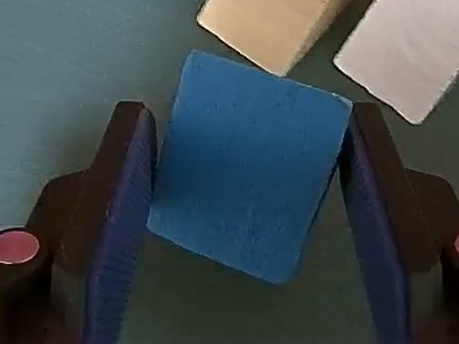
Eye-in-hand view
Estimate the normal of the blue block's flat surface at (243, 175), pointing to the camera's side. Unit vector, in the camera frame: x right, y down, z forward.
(-0.32, 0.35, -0.88)
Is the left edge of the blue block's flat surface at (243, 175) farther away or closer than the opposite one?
farther away
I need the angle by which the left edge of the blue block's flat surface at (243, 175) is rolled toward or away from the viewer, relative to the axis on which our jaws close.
18 degrees away
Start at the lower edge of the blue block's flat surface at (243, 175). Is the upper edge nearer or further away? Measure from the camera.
nearer
